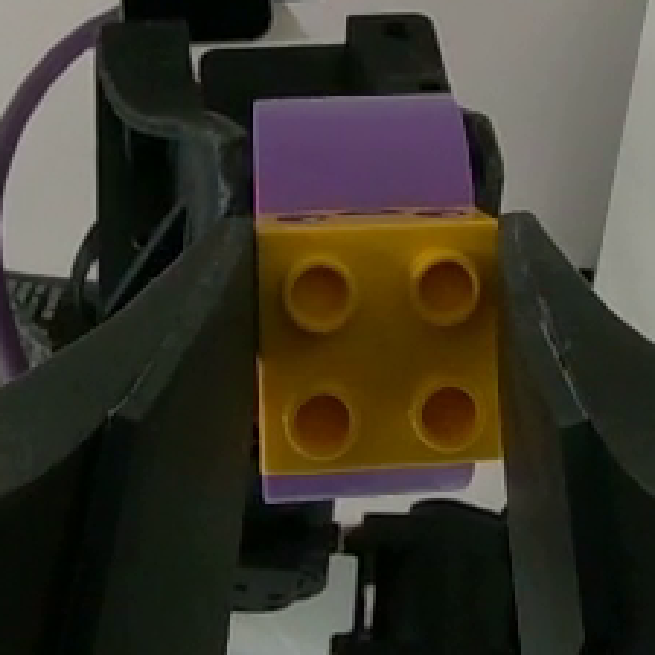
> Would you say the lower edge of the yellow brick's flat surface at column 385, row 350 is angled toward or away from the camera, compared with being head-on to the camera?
away
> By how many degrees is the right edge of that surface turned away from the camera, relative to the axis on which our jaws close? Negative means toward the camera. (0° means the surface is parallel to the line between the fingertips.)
2
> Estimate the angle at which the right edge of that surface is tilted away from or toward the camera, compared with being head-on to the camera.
0°
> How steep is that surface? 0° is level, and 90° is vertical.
87°
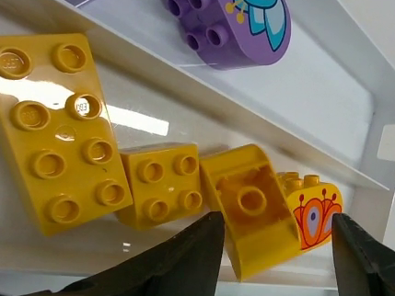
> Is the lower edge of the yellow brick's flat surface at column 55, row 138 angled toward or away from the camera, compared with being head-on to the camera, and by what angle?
3° away
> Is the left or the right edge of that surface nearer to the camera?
left
